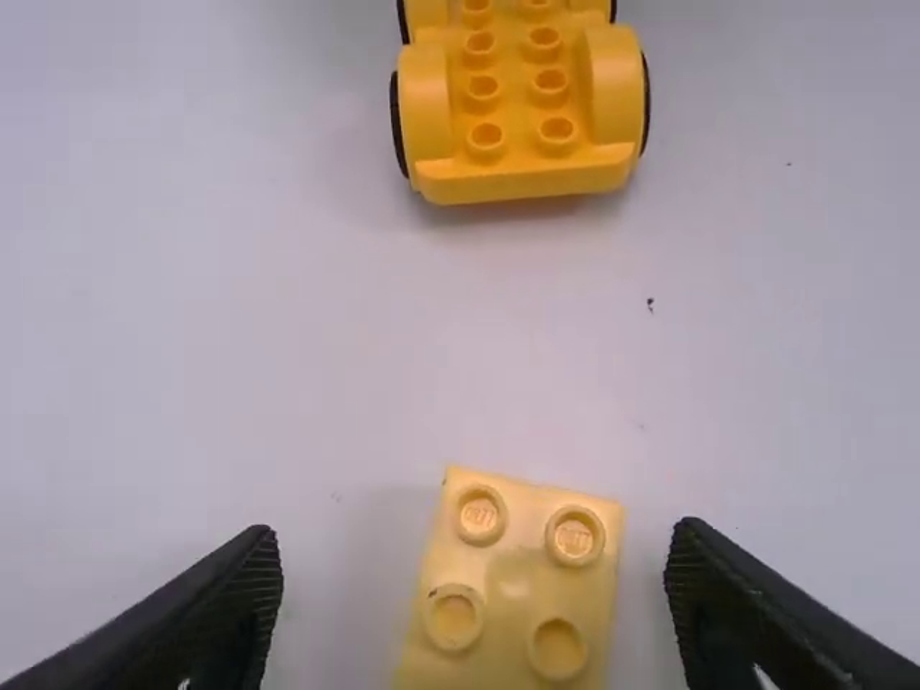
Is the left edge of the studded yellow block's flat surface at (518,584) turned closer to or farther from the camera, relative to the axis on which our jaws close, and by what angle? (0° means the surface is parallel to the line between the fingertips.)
4° farther.
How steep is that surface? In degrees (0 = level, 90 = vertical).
0°.
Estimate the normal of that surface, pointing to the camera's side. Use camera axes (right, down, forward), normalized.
[-0.10, -0.42, -0.90]
